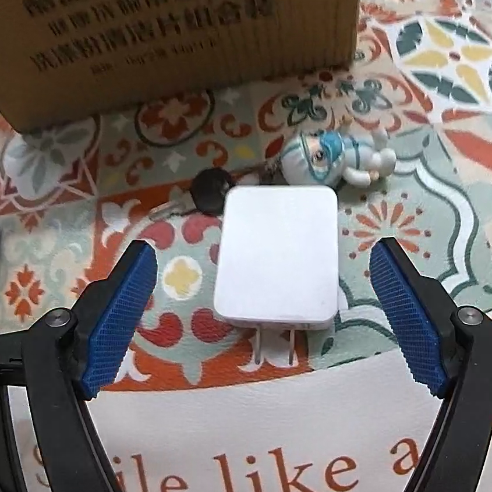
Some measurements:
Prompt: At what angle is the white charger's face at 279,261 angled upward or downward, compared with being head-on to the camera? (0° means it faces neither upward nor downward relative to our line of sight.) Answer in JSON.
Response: {"direction": "up", "degrees": 17}

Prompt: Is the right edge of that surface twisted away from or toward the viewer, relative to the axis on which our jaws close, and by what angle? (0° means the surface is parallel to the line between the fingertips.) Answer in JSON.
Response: {"direction": "toward", "degrees": 7}

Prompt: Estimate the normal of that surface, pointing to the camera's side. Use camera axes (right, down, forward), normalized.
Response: (-0.16, -0.33, -0.93)

